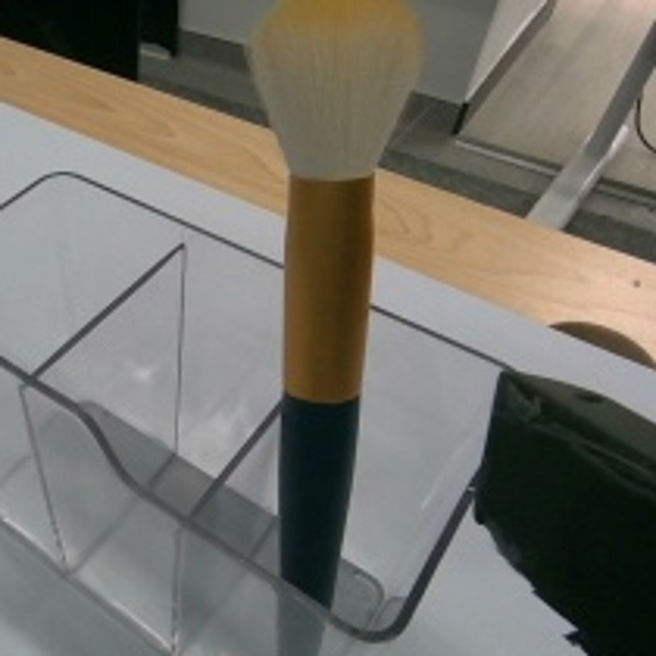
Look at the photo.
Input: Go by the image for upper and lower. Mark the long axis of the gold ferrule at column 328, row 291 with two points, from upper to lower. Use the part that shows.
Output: column 331, row 177 and column 325, row 402
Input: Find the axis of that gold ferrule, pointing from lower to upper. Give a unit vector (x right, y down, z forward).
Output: (0.02, -0.93, -0.36)
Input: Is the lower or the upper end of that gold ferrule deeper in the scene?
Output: The lower end
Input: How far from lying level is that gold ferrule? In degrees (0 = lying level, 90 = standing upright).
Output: 64 degrees
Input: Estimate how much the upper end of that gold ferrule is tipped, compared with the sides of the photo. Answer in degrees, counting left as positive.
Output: -2
